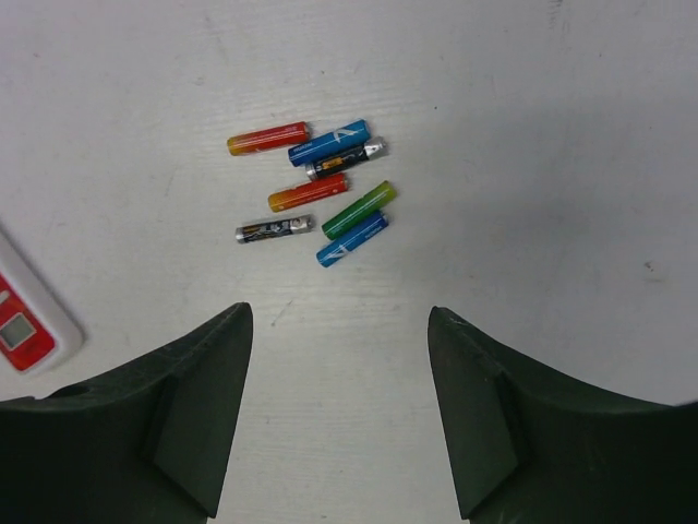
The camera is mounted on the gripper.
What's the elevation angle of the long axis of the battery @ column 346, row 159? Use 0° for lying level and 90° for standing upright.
1°
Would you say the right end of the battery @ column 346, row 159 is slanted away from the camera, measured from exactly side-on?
Nope
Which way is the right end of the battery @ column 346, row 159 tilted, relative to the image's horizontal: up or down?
Up
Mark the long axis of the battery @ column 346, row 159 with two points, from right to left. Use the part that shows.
column 386, row 144 and column 307, row 174
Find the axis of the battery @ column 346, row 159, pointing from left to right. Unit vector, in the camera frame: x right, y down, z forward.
[0.93, -0.30, -0.21]
